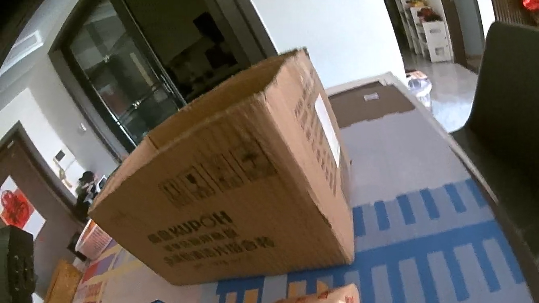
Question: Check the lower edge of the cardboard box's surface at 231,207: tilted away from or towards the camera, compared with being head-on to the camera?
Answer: away

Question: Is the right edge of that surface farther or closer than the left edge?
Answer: closer

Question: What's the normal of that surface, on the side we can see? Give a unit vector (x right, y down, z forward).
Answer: x=-0.20, y=0.56, z=-0.80

